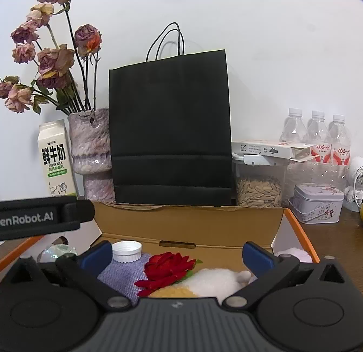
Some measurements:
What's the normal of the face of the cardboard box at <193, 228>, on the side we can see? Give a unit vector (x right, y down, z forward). (-0.21, 0.27, -0.94)
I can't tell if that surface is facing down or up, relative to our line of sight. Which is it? Down.
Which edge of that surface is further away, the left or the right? The left edge.
